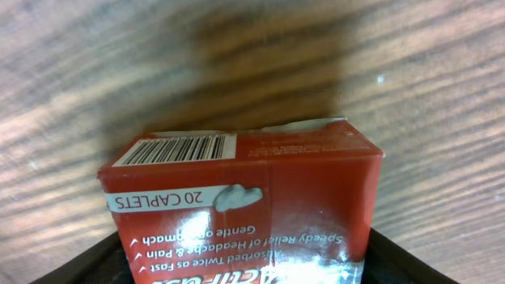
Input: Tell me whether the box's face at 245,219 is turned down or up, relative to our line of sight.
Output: down
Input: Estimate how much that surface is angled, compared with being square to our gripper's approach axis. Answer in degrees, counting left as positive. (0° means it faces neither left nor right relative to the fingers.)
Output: -2
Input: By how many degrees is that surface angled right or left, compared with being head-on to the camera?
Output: 3 degrees right
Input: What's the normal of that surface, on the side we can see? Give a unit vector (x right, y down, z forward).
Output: (0.07, 0.34, -0.94)
